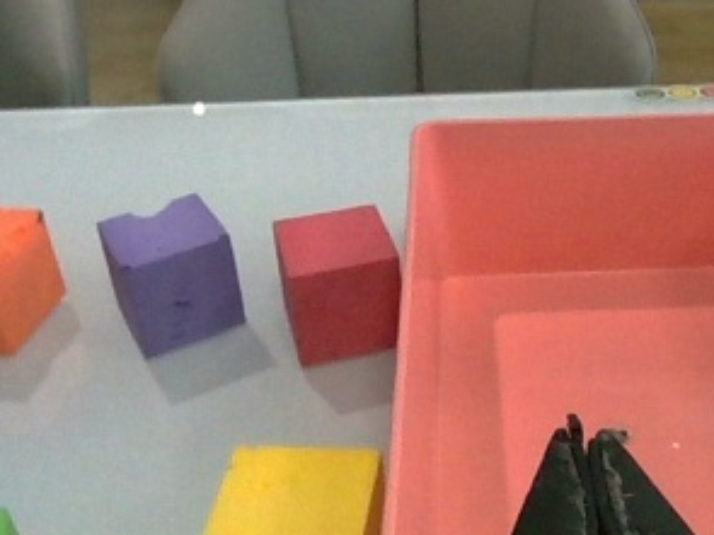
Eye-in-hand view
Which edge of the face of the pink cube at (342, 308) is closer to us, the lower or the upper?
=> upper
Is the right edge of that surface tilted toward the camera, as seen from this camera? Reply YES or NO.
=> NO
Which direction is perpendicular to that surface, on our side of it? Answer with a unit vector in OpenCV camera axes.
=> [0.18, 0.56, -0.81]
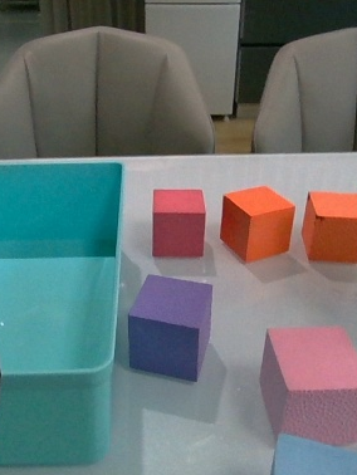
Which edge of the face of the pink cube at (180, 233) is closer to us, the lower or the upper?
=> upper
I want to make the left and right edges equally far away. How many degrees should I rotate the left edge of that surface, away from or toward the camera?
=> turn it away from the camera by 2 degrees
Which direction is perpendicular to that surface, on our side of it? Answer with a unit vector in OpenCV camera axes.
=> [0.03, 0.52, -0.85]
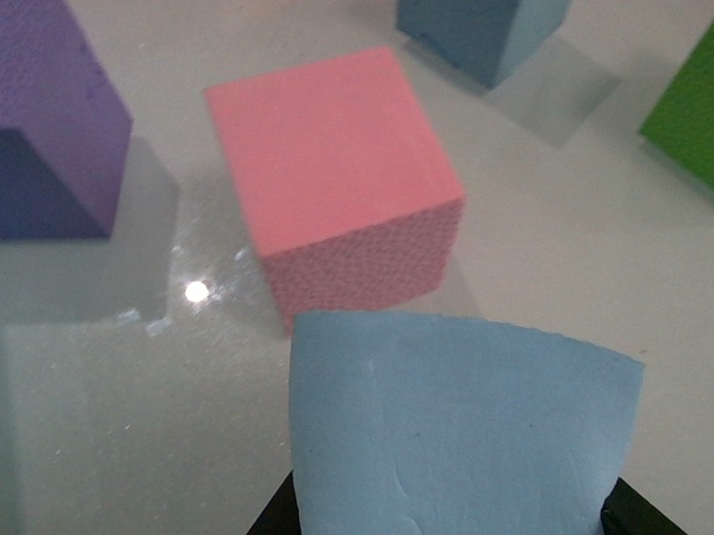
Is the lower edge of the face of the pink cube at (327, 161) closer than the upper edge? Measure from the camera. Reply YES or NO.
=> YES
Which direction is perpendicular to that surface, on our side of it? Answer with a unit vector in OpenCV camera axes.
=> [0.00, -0.48, -0.88]
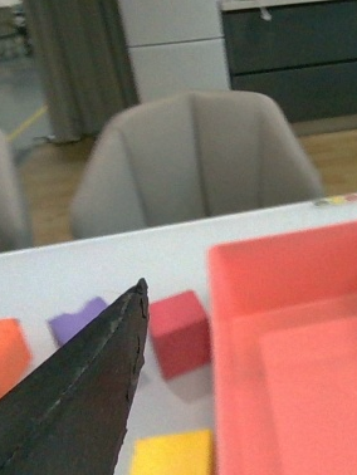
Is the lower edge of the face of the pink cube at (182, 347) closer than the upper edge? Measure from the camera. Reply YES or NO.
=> NO
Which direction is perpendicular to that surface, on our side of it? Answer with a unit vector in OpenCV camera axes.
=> [0.23, 0.45, -0.86]
